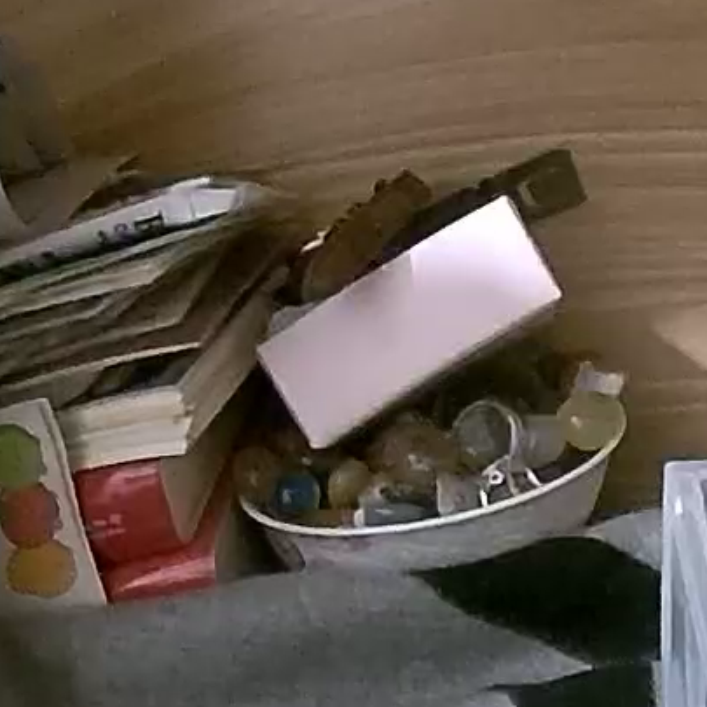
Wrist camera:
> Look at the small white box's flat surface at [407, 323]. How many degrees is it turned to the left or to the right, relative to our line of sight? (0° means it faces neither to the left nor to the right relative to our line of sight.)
4° left
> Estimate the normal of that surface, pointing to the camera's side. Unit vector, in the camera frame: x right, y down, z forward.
[-0.12, 0.02, -0.99]
